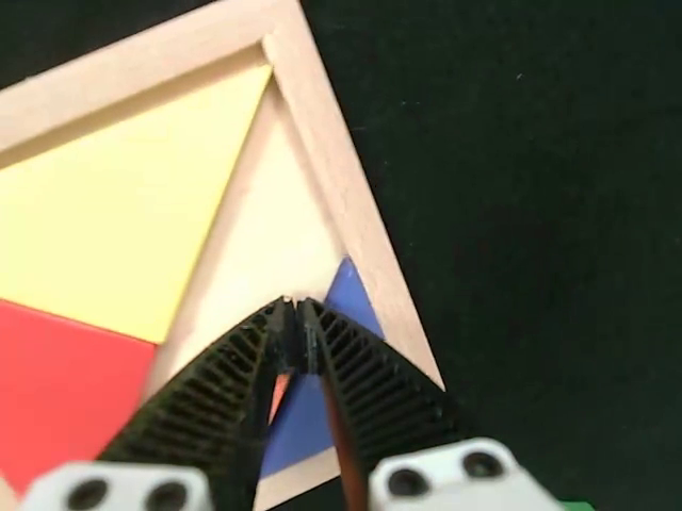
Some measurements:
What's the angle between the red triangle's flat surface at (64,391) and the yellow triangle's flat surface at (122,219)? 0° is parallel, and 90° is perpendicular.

1°

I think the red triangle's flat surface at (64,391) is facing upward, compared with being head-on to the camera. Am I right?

Nope

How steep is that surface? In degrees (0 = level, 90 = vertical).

1°

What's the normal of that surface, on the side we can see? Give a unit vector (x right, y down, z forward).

[0.18, 0.27, -0.95]

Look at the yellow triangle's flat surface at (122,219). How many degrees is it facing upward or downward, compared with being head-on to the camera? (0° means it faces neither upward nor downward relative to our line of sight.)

12° down

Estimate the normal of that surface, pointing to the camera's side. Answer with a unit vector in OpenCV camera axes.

[0.16, 0.27, -0.95]

